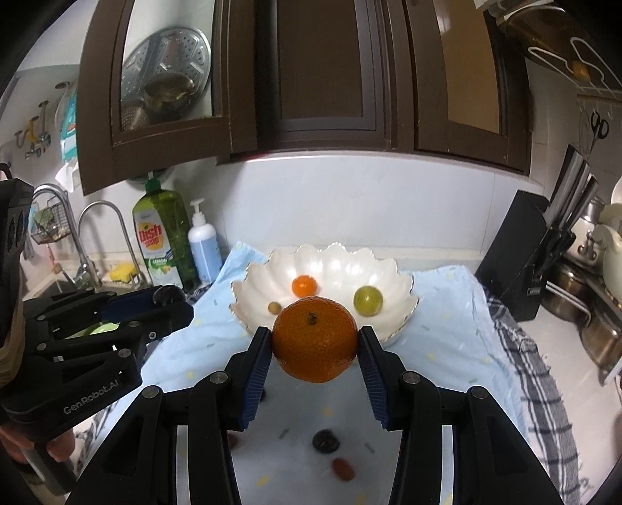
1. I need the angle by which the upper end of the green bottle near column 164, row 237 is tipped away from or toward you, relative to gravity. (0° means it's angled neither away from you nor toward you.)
away from me by 6°
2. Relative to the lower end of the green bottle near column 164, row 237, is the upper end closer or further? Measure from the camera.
closer
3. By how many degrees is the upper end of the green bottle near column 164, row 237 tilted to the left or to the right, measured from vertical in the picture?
to the left by 16°
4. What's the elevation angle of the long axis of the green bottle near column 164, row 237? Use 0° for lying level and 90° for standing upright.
84°
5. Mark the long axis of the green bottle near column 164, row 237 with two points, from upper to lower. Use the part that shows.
column 150, row 178 and column 184, row 295
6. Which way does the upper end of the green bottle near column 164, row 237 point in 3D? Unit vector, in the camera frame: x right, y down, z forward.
[-0.11, -0.92, -0.38]
